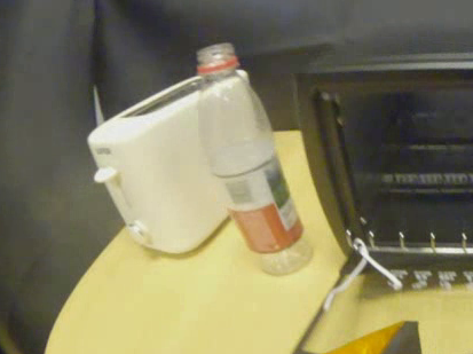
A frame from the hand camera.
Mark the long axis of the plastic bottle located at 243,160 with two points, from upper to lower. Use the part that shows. 215,44 and 292,271
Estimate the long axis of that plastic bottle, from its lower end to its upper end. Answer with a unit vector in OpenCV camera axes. x=-0.33, y=-0.90, z=-0.28
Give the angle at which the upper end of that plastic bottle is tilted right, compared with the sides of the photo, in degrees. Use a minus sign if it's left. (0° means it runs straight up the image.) -19
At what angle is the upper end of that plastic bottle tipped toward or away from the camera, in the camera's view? Toward by 16 deg
